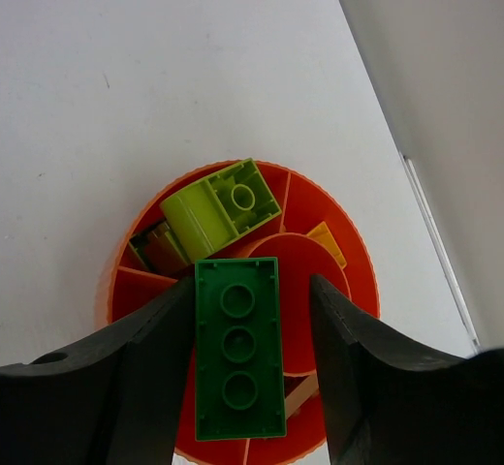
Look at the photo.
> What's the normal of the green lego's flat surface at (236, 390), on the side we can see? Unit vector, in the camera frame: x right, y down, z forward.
(0.08, -0.31, -0.95)
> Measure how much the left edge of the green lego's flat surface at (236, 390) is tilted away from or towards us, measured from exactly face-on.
2° towards
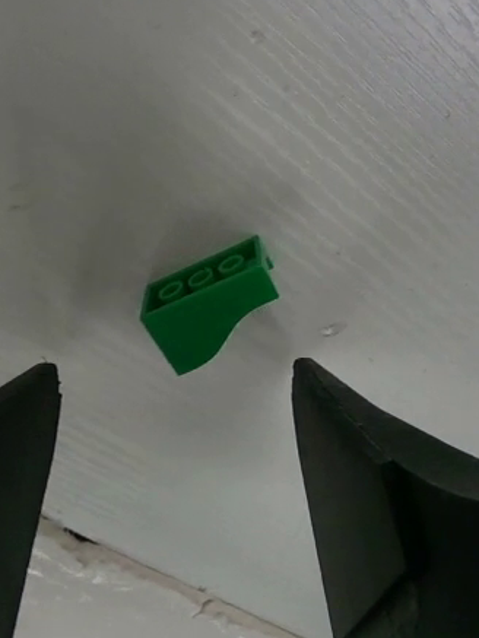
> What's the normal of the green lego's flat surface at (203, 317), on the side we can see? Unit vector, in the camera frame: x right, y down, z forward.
(0.06, 0.53, -0.85)
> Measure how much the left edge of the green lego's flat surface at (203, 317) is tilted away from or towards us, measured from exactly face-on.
0°
